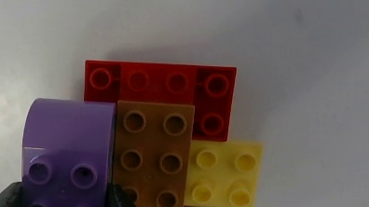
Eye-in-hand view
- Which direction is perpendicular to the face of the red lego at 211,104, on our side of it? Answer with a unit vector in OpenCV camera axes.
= (0.12, 0.02, -0.99)
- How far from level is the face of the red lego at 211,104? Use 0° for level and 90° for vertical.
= 7 degrees
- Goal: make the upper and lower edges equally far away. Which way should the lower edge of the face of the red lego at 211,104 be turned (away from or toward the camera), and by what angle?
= turn it 1 degree toward the camera
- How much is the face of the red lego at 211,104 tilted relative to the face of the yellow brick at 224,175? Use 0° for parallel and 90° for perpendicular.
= 6 degrees
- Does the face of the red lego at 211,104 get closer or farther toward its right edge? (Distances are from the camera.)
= farther
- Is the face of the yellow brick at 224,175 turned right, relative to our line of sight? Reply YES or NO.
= YES
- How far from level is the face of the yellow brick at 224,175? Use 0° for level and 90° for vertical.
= 5 degrees
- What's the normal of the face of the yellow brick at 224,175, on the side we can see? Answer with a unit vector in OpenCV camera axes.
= (0.21, 0.06, -0.98)
